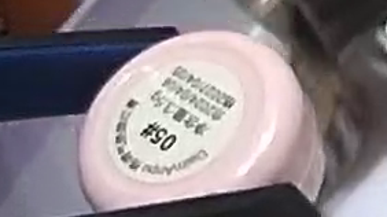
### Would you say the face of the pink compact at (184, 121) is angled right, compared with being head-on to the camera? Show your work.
Normal (right, down, forward): x=-0.38, y=-0.57, z=-0.73
Result: No

